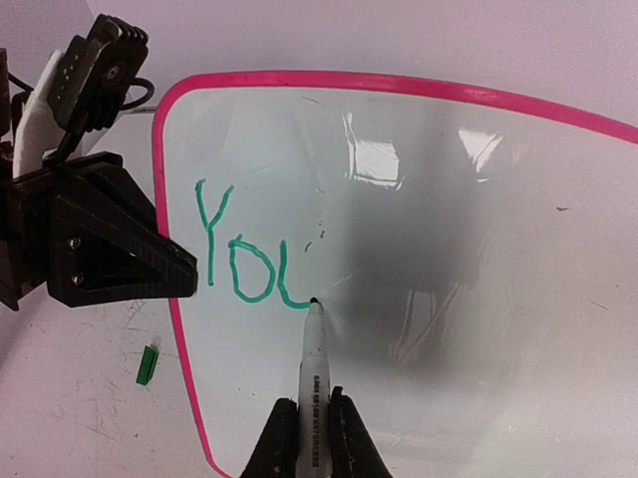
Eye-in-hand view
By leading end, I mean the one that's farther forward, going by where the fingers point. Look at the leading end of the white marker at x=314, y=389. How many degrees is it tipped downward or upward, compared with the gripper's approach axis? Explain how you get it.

Ends: upper x=316, y=300; lower x=312, y=477
Axis, lower to upper (right, down, forward): x=0.00, y=-0.39, z=0.92
Fingers: x=-0.02, y=-0.44, z=0.90
Result: Downward by 4°

